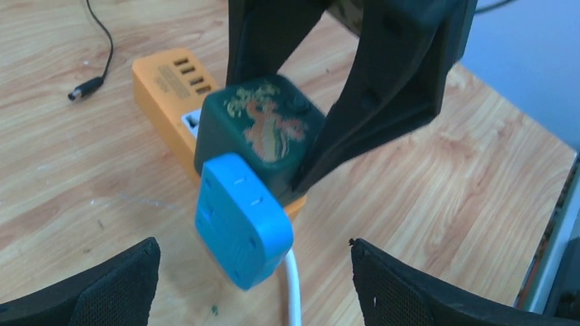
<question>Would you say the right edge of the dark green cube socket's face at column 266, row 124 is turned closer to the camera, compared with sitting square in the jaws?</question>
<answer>no</answer>
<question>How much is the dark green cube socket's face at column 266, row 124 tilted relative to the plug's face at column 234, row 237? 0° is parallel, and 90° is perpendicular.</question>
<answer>84 degrees</answer>
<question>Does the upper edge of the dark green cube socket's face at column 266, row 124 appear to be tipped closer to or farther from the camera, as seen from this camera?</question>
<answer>farther from the camera</answer>
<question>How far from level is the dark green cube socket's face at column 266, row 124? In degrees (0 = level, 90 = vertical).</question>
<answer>4 degrees</answer>
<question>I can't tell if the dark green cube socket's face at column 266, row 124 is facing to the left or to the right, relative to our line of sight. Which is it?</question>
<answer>to the right</answer>
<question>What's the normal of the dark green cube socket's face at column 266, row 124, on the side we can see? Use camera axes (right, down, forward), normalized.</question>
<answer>[0.29, -0.59, -0.76]</answer>
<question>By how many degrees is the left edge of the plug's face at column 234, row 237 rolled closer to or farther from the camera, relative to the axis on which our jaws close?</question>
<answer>farther from the camera by 48 degrees</answer>
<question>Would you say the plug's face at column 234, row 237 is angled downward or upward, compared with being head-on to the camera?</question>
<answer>downward</answer>
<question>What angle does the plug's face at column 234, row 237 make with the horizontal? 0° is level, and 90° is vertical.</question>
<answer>88 degrees</answer>
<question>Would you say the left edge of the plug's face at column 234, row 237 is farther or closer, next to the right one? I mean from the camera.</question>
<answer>farther</answer>
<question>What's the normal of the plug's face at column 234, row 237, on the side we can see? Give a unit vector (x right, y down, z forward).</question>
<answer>[-0.70, 0.32, -0.64]</answer>
